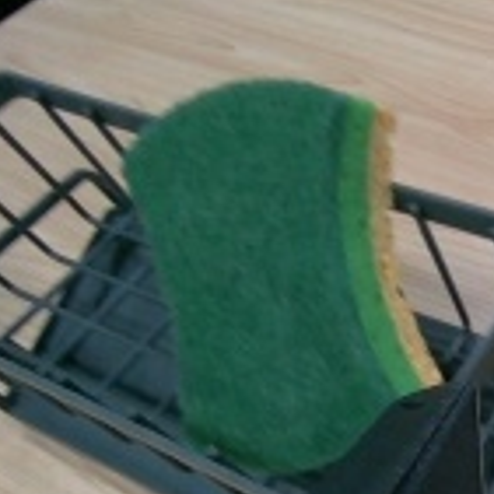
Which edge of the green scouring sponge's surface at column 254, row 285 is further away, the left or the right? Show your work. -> Normal (right, down, forward): x=-0.72, y=-0.05, z=-0.70
Result: Left.
